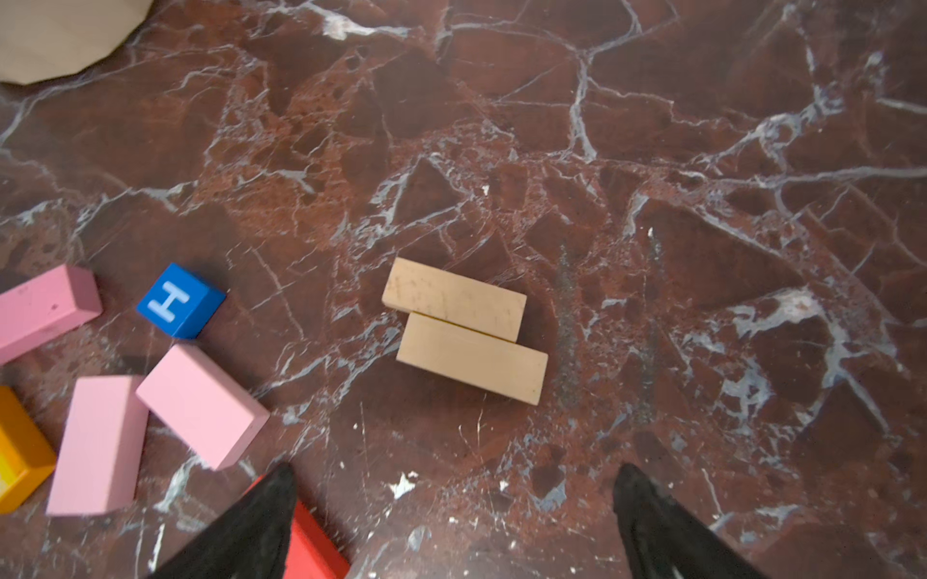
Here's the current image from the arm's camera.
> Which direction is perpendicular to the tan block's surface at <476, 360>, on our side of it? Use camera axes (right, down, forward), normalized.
[0.01, -0.26, -0.97]
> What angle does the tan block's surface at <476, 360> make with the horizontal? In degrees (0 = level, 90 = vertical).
0 degrees
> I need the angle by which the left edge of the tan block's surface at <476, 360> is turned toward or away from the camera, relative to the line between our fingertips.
2 degrees away
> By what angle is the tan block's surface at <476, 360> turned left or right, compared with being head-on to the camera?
3 degrees right
